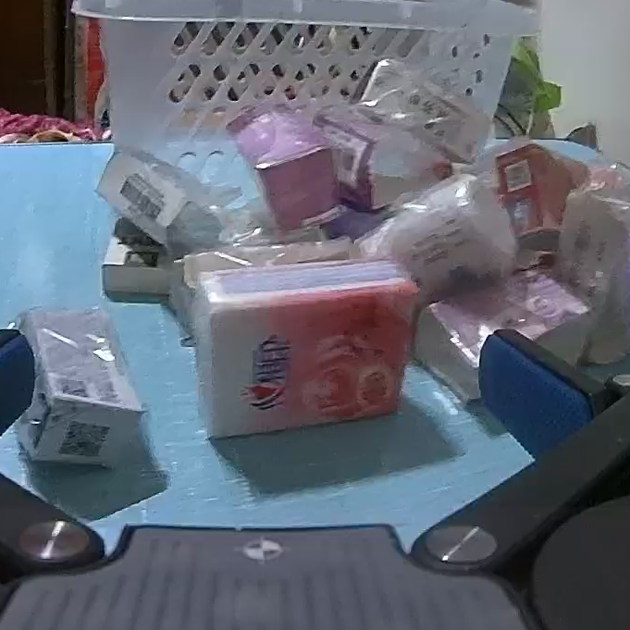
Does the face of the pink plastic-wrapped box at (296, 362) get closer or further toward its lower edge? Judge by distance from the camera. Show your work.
Normal (right, down, forward): x=0.32, y=0.43, z=-0.84
Result: Further.
